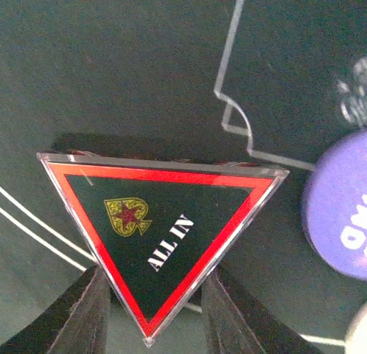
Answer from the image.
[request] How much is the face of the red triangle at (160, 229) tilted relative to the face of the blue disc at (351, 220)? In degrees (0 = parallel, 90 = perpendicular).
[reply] 4°
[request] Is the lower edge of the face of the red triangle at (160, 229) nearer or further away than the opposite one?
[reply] further away
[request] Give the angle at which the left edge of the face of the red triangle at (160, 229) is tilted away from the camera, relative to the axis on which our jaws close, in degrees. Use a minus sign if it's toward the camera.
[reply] 4
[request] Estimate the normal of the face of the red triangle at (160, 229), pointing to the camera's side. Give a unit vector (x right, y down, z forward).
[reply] x=0.03, y=0.25, z=-0.97
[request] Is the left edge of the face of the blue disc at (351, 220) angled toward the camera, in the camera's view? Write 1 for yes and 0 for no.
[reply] 1
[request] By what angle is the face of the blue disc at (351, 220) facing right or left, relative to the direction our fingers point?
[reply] left by 1°
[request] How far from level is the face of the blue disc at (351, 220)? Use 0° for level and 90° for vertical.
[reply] 1°
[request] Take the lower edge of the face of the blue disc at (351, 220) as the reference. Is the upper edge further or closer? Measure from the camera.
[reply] closer
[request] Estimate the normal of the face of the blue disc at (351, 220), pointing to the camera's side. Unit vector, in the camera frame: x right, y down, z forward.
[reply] x=0.08, y=0.22, z=-0.97
